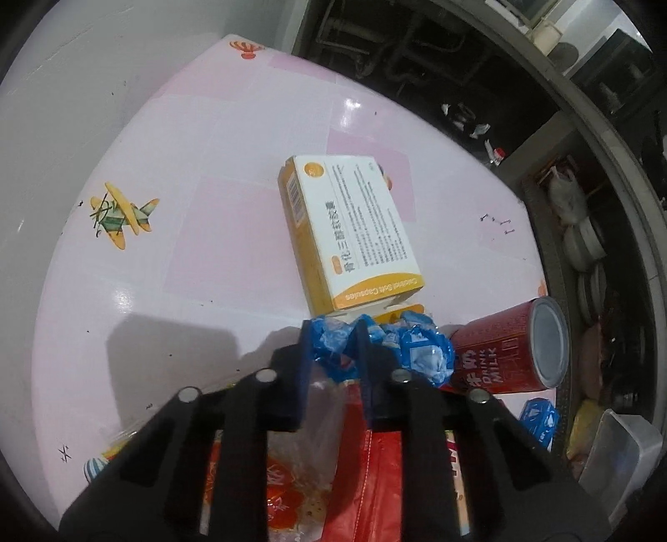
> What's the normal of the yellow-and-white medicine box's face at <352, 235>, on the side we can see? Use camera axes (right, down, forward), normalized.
(0.31, -0.31, -0.90)
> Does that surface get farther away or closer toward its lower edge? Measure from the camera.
closer
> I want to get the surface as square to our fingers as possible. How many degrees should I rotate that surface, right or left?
turn it left by 21 degrees
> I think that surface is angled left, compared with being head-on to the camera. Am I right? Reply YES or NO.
NO
